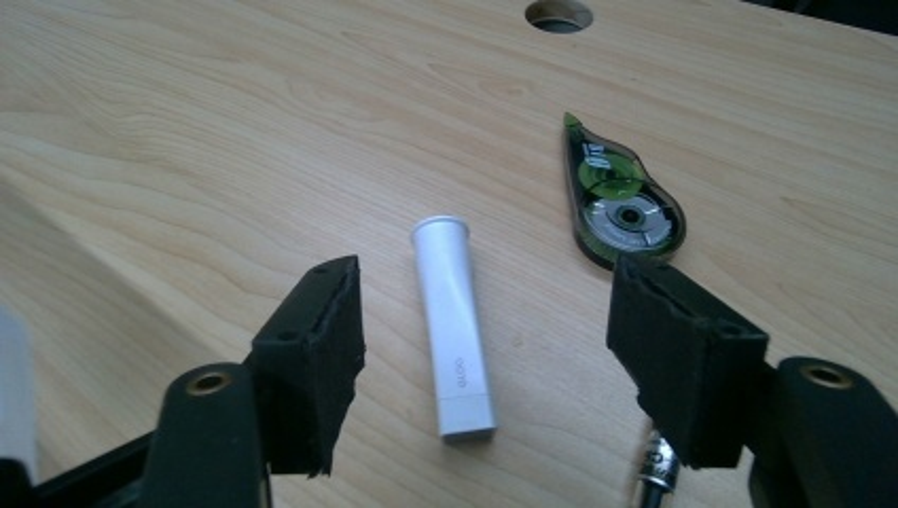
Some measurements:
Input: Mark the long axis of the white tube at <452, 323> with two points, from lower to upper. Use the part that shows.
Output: <468, 438> and <437, 216>
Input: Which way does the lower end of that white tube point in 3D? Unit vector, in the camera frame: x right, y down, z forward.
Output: x=0.13, y=0.84, z=-0.53
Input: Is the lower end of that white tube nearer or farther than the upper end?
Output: Nearer.
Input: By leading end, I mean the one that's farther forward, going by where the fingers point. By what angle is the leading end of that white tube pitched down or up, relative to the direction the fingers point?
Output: 40° up.
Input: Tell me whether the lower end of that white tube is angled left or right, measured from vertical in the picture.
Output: Right.
